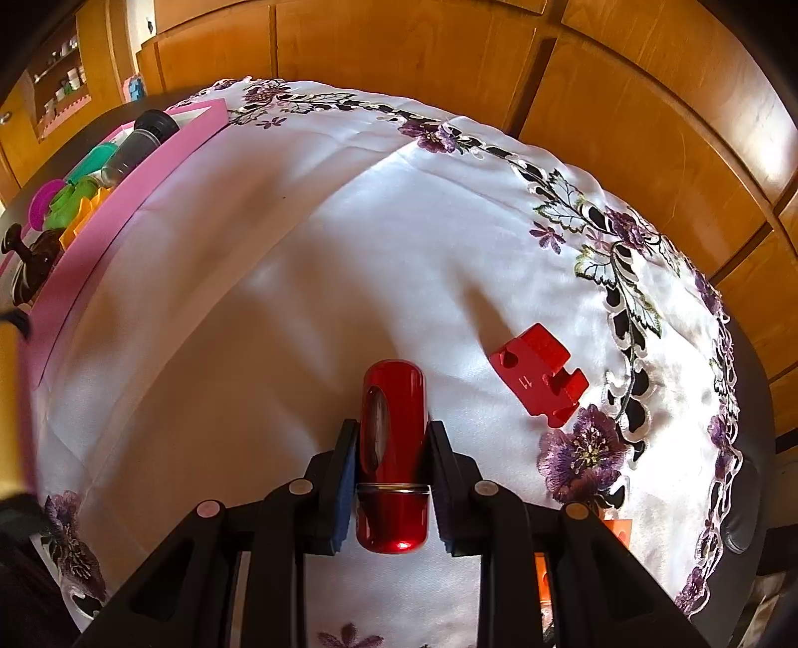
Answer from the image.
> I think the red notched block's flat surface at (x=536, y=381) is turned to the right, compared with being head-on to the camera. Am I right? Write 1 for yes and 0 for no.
0
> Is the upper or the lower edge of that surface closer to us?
Upper.
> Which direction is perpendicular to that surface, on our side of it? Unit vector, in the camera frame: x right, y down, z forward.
[-0.78, 0.40, -0.47]
